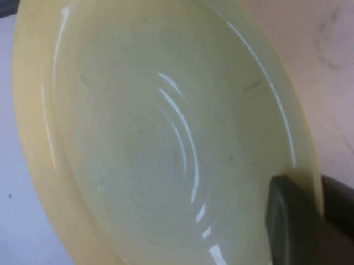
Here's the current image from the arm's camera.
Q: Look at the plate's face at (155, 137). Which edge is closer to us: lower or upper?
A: upper
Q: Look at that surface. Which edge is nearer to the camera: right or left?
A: right
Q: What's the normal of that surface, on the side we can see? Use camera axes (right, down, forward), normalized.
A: (-0.50, 0.16, -0.85)
